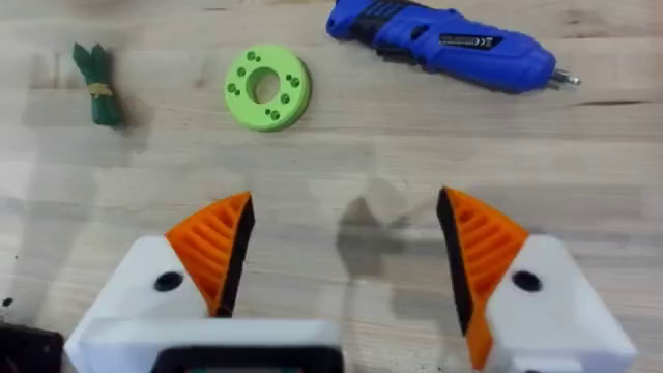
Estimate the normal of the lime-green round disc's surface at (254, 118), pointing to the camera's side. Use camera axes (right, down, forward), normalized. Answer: x=-0.24, y=-0.06, z=-0.97
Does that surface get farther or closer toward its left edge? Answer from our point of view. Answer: Farther.
